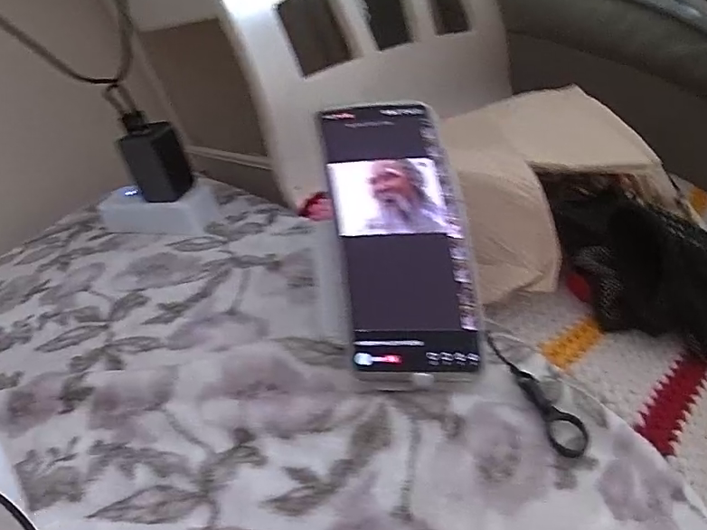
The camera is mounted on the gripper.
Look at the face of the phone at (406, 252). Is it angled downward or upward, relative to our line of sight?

up

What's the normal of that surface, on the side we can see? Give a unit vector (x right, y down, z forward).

[-0.06, -0.33, -0.94]

